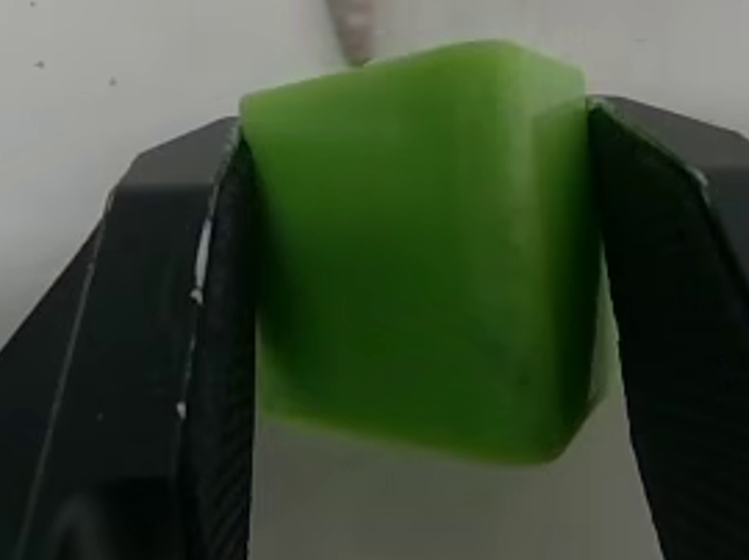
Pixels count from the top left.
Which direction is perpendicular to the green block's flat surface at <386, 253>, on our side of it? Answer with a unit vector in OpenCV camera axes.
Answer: [-0.57, 0.14, -0.81]
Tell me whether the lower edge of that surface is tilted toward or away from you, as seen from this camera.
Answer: Away from me
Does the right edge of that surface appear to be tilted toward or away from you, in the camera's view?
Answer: Toward me
